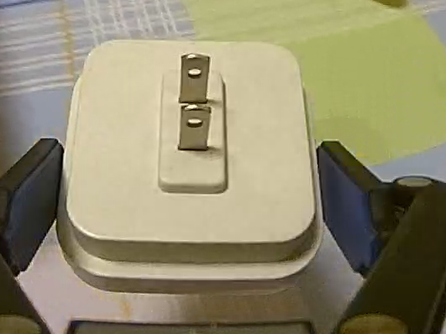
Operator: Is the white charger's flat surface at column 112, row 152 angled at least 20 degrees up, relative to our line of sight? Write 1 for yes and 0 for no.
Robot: 1
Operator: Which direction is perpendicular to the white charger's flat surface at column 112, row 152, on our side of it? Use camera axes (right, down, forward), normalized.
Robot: [0.05, -0.50, -0.87]
